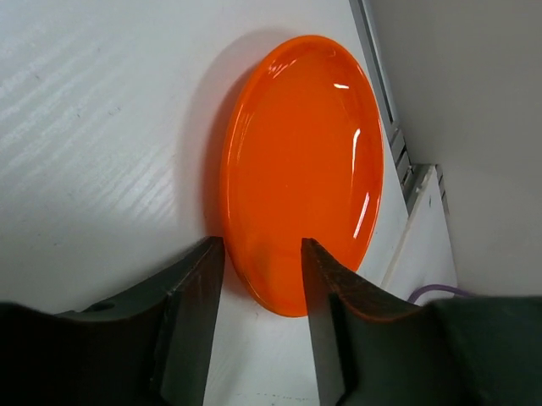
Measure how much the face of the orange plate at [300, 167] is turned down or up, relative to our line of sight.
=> down by 5 deg
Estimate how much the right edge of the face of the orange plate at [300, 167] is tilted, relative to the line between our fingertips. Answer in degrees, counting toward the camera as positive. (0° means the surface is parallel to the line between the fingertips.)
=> -48
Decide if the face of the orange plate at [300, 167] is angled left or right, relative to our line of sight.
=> right
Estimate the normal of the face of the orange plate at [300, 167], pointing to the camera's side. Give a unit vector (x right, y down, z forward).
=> [0.74, 0.12, -0.67]
